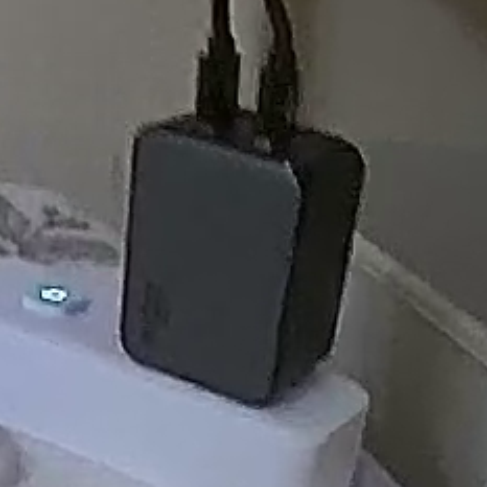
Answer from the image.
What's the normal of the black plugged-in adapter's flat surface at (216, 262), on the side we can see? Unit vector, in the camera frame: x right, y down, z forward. [-0.34, 0.32, -0.89]
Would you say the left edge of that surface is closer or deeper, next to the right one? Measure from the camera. deeper
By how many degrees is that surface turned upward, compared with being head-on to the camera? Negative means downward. -21
